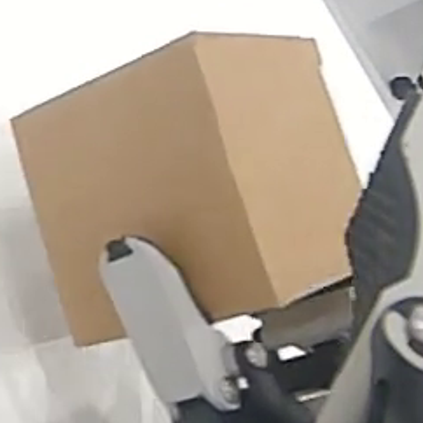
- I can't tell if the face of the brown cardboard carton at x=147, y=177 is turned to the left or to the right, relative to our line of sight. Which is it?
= left
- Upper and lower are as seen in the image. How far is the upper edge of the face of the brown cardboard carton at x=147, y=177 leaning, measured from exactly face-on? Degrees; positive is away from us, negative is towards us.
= -8
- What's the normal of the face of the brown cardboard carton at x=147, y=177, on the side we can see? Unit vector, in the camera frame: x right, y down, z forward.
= x=-0.45, y=0.15, z=-0.88
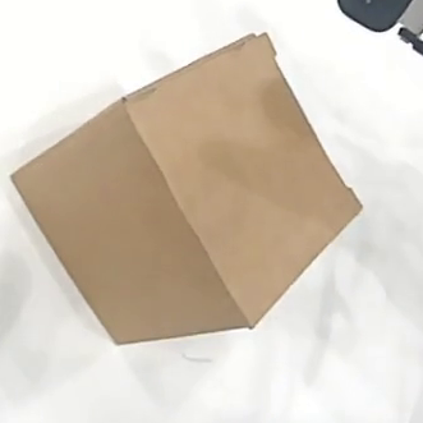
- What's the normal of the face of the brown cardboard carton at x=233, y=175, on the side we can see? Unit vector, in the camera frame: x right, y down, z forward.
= x=0.61, y=-0.20, z=-0.76
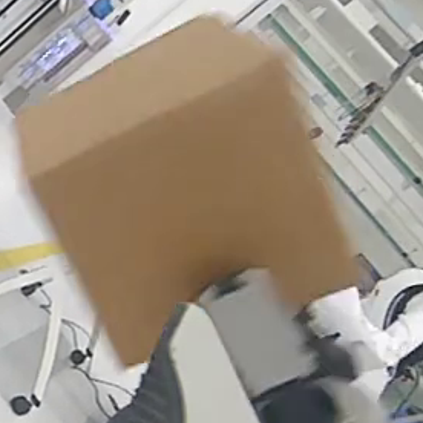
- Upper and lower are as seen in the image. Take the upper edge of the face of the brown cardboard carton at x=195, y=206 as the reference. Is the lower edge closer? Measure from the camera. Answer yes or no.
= no
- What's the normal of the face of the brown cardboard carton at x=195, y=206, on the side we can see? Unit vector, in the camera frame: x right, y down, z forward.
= x=0.27, y=0.40, z=-0.87
